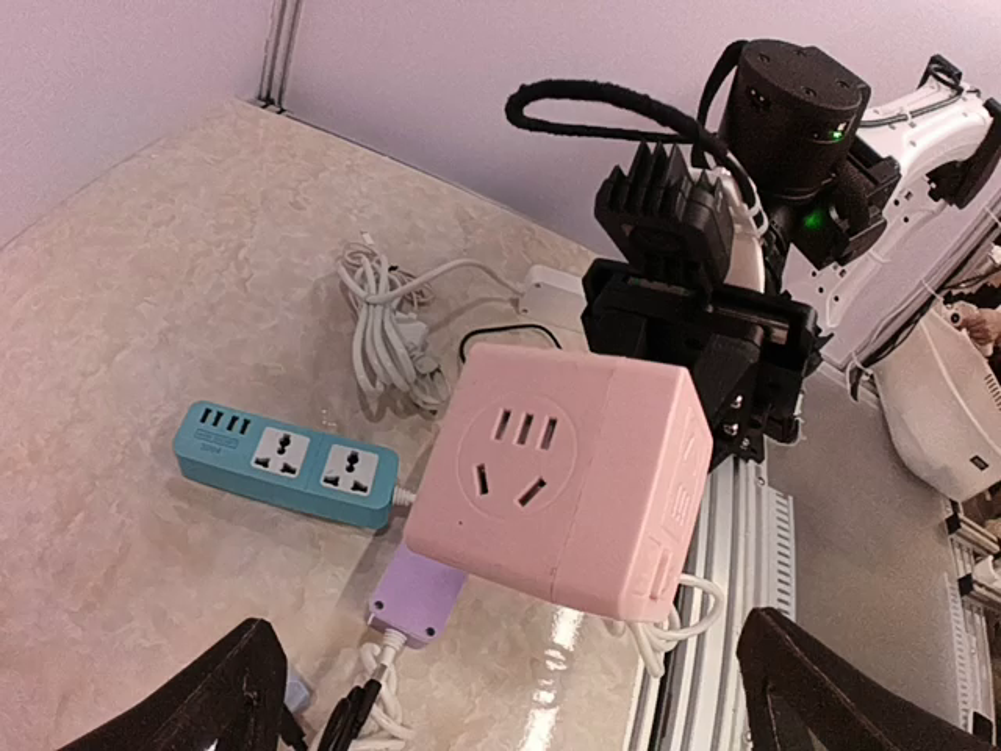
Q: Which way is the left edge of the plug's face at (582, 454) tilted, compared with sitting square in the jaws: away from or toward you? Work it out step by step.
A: Normal (right, down, forward): (-0.43, -0.43, -0.79)
Line between the fingertips: (1.00, -0.02, -0.01)
Result: Away.
